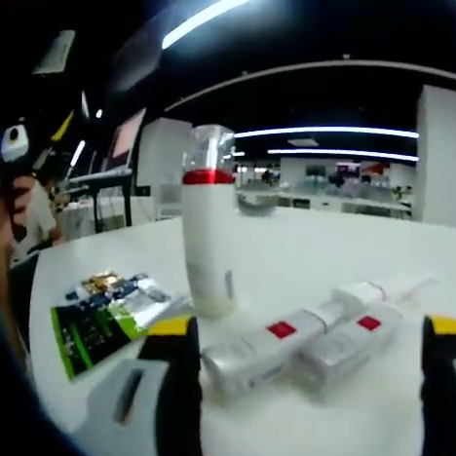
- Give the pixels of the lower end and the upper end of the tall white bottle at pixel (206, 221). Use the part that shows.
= (215, 317) and (213, 125)
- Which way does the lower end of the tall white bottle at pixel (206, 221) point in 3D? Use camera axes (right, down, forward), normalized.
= x=0.01, y=0.99, z=0.13
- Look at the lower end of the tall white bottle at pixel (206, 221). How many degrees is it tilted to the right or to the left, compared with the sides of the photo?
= To the right by 1 degree
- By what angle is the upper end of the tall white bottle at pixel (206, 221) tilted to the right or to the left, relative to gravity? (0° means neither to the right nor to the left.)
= 0 degrees
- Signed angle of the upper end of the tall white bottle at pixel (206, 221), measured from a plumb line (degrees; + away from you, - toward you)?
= 4
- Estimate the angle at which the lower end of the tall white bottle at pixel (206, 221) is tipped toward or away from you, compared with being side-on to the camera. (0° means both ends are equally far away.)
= Away from me by 7 degrees
